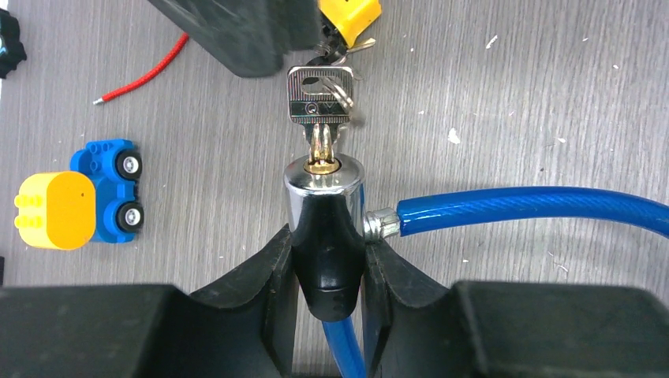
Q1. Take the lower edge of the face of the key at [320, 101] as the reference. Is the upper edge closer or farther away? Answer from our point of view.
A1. Closer

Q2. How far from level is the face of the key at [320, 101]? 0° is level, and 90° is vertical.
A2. 34°

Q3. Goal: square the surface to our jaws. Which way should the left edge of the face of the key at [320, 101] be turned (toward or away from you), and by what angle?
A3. Turn it 2° away from me

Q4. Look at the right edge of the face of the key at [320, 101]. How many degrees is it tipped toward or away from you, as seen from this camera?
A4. 1° away from me

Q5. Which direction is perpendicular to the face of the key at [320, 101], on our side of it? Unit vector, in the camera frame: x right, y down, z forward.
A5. x=0.05, y=0.43, z=-0.90

